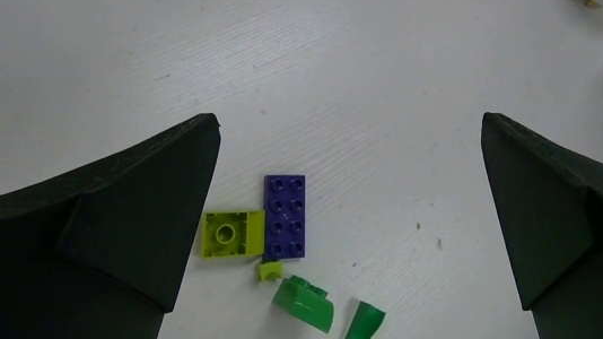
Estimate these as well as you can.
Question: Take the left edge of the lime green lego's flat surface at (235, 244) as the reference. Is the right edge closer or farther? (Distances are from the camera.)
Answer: farther

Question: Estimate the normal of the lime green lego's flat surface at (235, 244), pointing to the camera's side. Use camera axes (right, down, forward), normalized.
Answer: (0.30, -0.05, -0.95)

